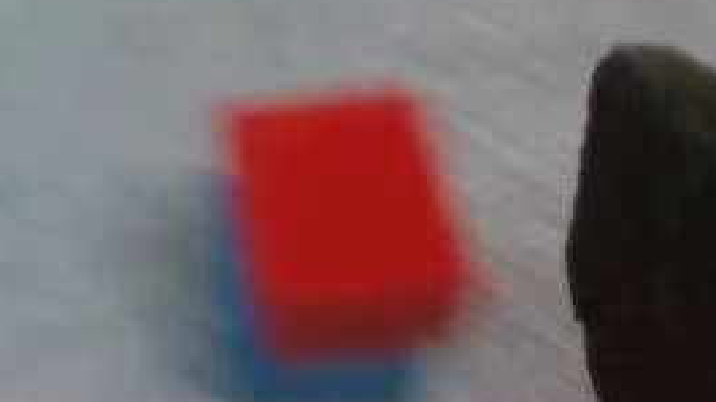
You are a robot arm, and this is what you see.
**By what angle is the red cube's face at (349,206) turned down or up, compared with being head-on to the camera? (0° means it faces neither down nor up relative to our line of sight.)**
Up by 21°.

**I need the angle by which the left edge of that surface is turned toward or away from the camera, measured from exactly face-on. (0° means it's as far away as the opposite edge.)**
Away by 3°.

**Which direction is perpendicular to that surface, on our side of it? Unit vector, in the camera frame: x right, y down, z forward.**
[-0.05, -0.36, -0.93]

